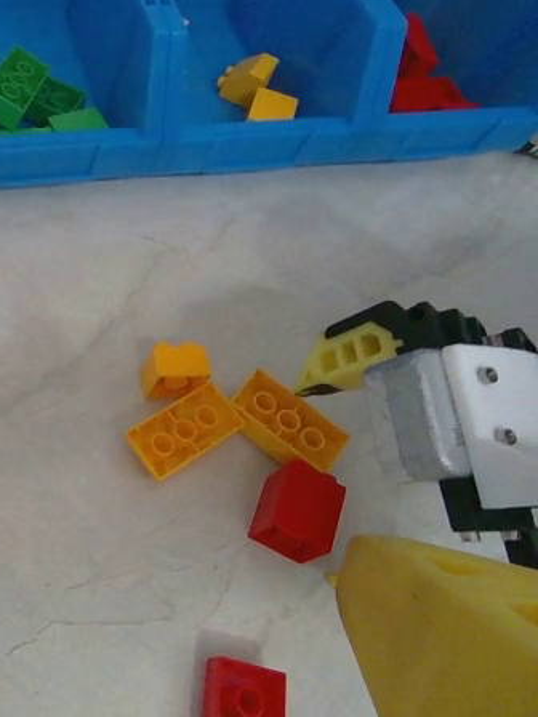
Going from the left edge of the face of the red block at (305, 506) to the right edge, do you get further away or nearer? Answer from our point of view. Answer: further away
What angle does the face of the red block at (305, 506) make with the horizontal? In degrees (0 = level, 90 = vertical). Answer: 2 degrees
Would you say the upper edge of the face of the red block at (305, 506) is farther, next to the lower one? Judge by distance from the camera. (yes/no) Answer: yes
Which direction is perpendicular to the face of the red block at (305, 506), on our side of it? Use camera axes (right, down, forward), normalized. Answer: [0.42, -0.44, -0.80]
